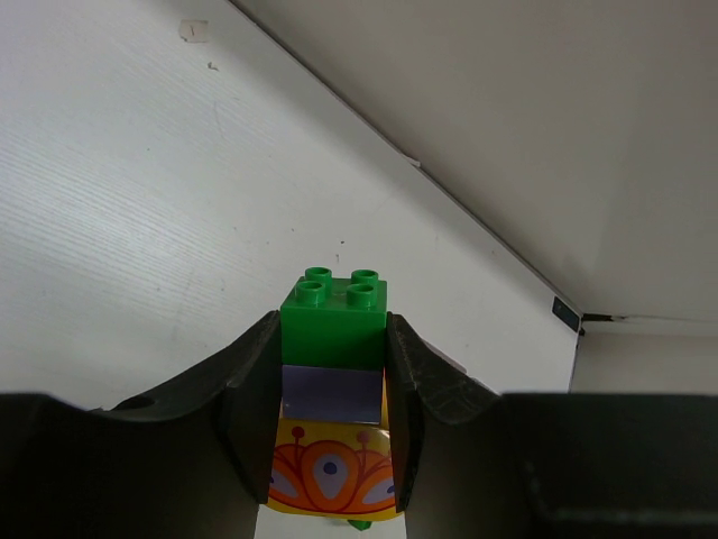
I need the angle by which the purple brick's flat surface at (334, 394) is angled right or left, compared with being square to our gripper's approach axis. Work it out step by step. Normal (right, down, forward): [-0.05, 0.20, -0.98]
Fingers: [0.00, -0.77, 0.64]
Result: Left by 4 degrees.
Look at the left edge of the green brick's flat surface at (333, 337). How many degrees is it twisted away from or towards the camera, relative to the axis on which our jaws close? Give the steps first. Normal (right, down, forward): [-0.07, 0.26, -0.96]
Line between the fingertips: [1.00, 0.00, 0.01]
Result: Away from the camera by 5 degrees.
